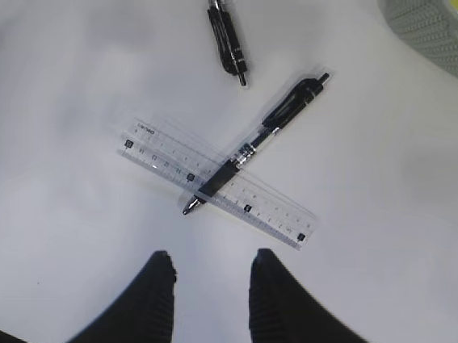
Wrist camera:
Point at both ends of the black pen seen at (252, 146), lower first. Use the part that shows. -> (184, 215) and (326, 71)
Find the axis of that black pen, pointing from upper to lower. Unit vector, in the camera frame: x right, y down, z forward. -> (-0.70, 0.71, 0.05)
